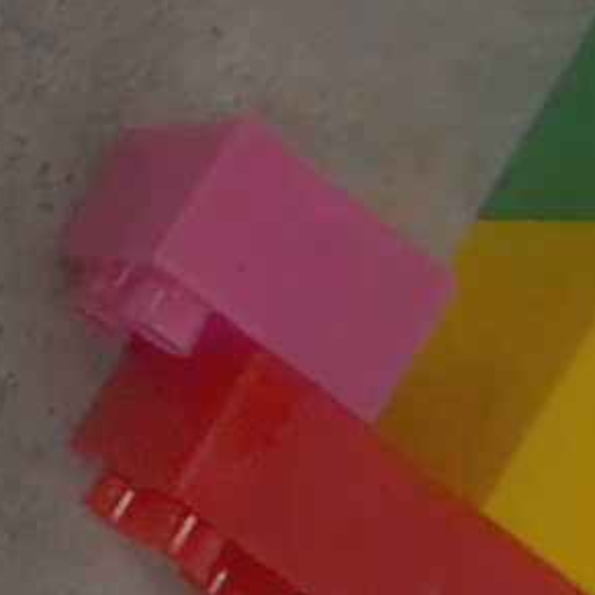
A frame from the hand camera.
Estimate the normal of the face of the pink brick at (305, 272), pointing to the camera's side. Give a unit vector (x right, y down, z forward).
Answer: (0.55, -0.01, -0.84)
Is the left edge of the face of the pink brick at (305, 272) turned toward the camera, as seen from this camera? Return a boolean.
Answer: True
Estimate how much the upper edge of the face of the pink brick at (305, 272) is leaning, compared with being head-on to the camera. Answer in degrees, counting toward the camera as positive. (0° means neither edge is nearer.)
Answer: -2
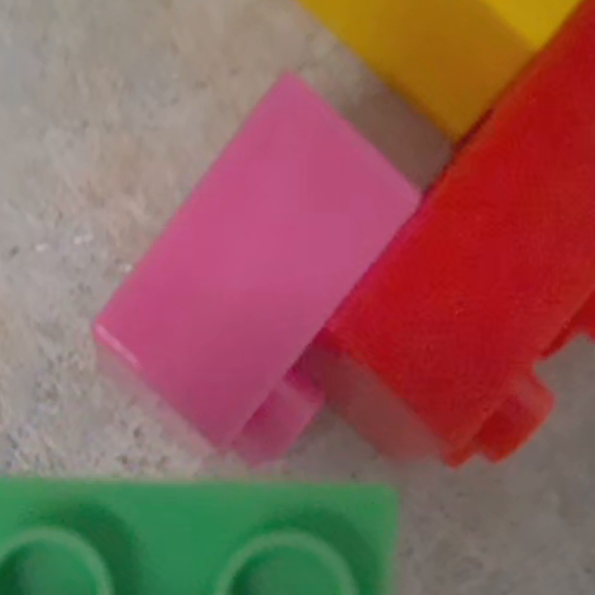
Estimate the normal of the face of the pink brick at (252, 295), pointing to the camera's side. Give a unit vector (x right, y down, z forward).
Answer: (0.10, -0.13, -0.99)
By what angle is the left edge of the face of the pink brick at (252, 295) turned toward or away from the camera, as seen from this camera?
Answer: 3 degrees toward
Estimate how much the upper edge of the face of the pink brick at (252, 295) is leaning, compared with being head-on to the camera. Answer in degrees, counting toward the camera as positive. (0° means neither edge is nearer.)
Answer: -8
